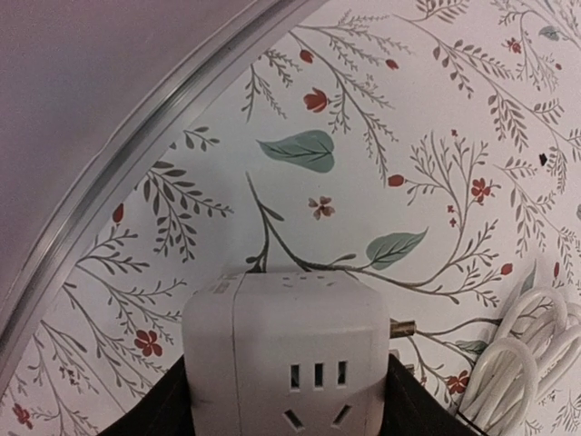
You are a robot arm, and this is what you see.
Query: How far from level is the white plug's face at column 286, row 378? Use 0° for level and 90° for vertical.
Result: 1°
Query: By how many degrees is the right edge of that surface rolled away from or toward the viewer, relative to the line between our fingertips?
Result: Away by 3°
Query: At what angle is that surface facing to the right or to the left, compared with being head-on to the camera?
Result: Right by 3°
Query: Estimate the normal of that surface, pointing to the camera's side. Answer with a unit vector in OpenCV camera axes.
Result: (0.05, -0.04, -1.00)
